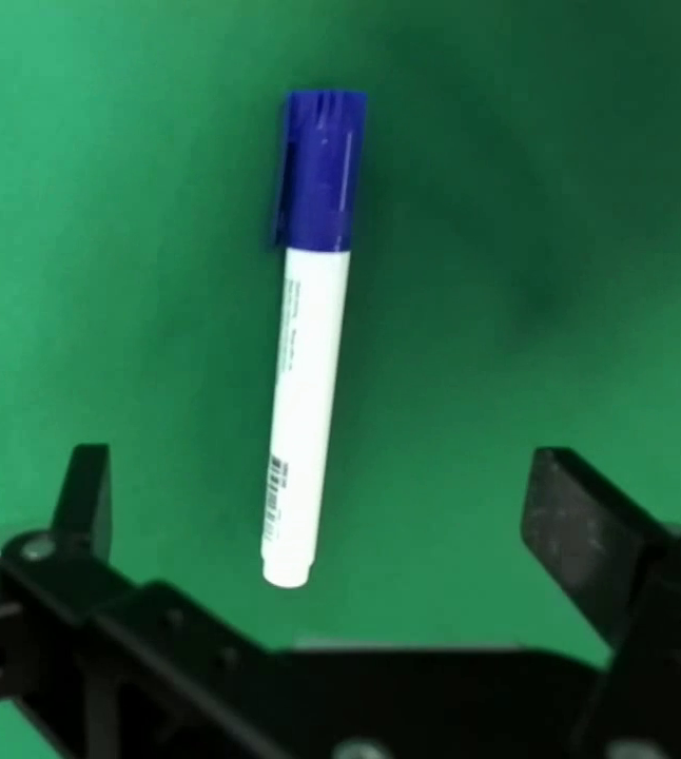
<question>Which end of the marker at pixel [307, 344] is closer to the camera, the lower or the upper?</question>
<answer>the upper end</answer>
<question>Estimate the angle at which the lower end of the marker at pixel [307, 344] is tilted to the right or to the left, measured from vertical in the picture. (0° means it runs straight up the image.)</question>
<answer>5 degrees to the left</answer>
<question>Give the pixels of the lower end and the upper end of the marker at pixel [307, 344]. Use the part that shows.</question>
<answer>[285, 587] and [330, 90]</answer>
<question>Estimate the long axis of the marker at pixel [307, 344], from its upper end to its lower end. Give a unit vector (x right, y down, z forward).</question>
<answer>x=-0.10, y=0.95, z=0.31</answer>
